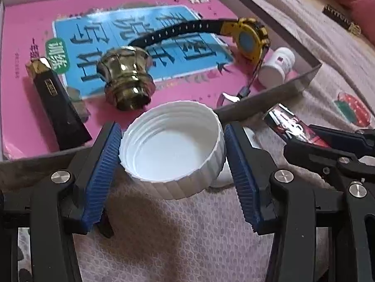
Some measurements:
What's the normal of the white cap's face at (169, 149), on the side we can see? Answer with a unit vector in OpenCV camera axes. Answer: [-0.03, -0.47, -0.88]
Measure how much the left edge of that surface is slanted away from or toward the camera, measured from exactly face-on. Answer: away by 6 deg
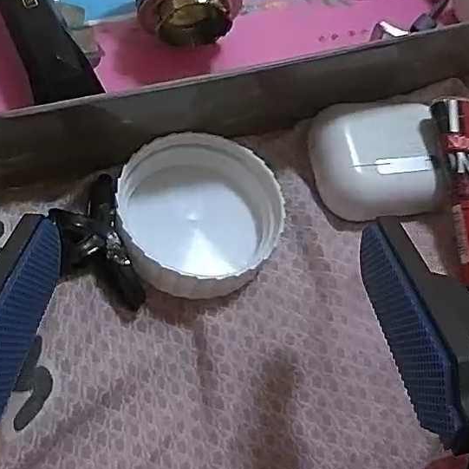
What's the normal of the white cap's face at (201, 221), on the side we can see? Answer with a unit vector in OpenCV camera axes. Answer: [0.23, -0.39, -0.89]
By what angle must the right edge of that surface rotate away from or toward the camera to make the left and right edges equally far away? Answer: turn it toward the camera by 11 deg
